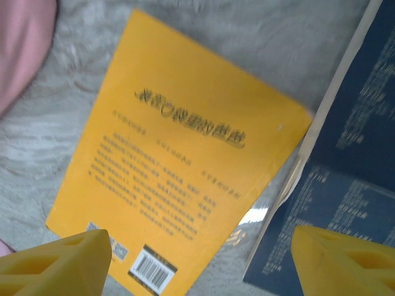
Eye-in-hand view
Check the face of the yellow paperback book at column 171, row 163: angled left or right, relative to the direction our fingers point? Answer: left
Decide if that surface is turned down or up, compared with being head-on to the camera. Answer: down
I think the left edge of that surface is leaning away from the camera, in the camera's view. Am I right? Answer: yep
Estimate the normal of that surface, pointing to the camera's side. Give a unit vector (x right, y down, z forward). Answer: (-0.28, 0.19, -0.94)
